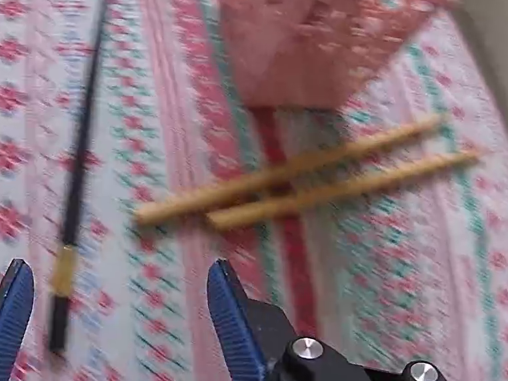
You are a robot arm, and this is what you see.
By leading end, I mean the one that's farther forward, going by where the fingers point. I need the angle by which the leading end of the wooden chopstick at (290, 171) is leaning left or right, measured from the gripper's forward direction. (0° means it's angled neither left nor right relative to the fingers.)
73 degrees right
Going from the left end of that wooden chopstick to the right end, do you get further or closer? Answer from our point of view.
Further
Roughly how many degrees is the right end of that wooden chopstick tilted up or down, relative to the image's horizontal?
18 degrees up
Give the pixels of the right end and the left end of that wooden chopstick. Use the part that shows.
(441, 118) and (133, 218)
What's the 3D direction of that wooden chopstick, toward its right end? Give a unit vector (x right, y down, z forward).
x=0.81, y=-0.26, z=0.52
